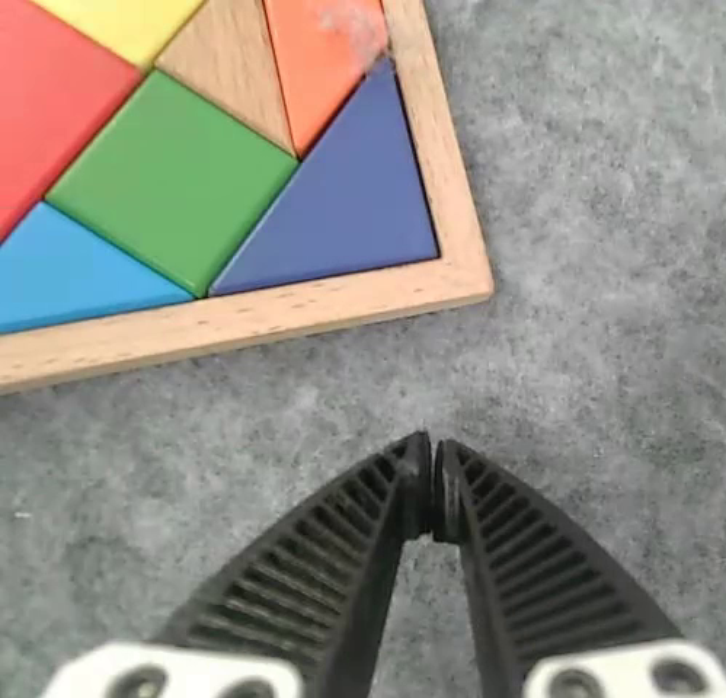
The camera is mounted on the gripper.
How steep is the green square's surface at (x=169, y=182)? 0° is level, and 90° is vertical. 2 deg
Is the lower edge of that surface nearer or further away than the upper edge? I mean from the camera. Nearer
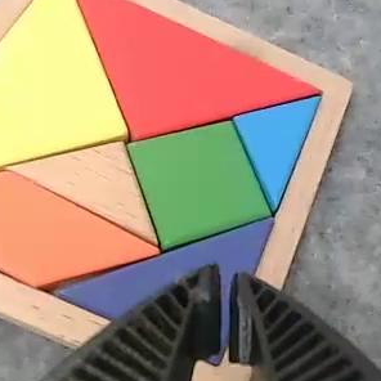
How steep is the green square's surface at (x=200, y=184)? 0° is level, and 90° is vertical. 1 deg
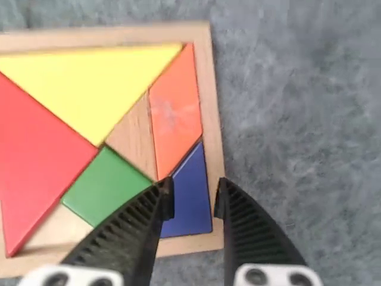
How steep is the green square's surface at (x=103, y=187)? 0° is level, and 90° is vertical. 2 deg
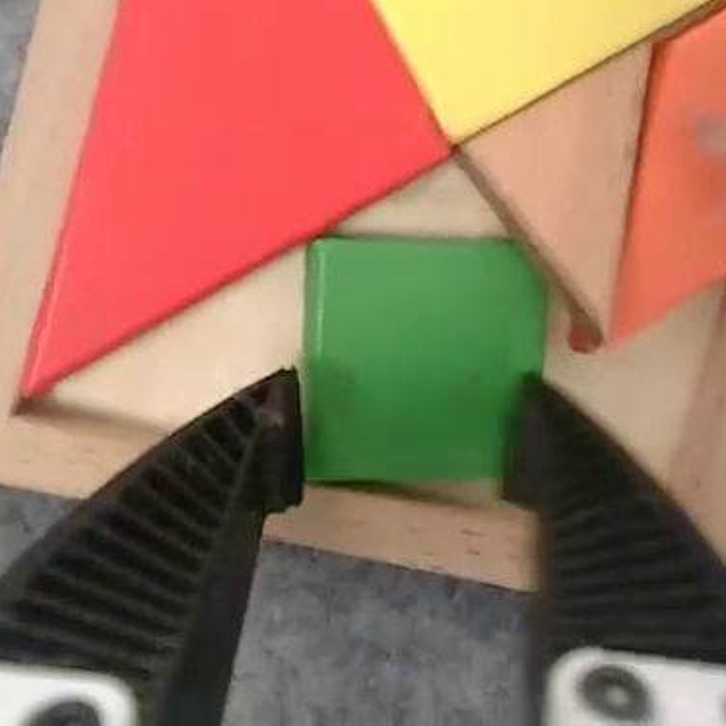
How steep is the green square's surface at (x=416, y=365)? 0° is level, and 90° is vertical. 1 deg
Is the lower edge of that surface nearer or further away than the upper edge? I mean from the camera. Further away
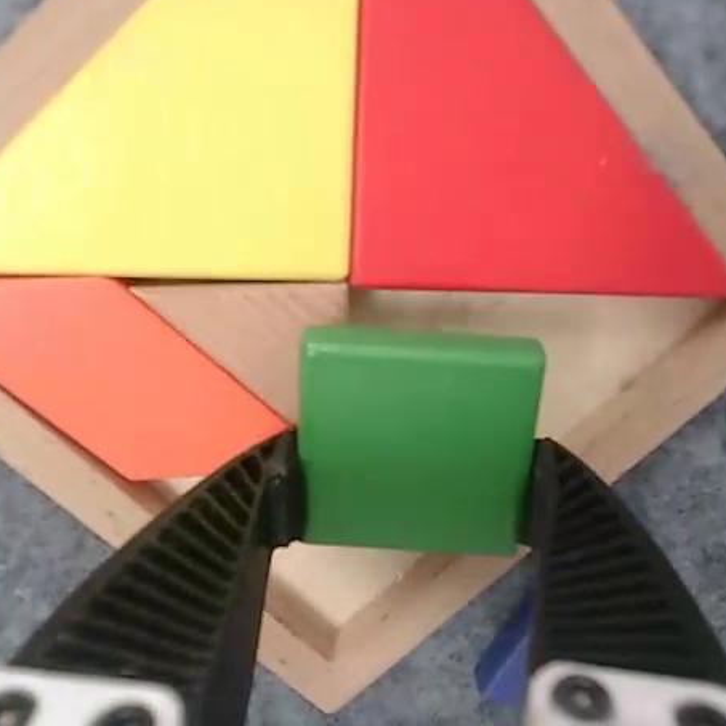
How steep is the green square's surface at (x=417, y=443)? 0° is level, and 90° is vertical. 9 deg
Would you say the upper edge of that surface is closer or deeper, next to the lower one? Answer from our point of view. Closer
